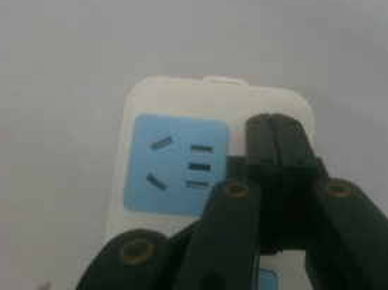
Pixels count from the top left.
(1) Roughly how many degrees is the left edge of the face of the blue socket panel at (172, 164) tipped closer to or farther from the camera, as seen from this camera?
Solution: 10° farther.
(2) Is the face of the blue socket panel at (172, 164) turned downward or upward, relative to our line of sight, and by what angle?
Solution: 1° up.
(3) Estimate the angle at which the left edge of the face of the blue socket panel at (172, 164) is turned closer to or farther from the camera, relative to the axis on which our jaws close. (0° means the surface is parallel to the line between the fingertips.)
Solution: 3° closer.
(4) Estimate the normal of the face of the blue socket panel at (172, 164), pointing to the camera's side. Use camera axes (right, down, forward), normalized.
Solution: (-0.10, -0.08, -0.99)
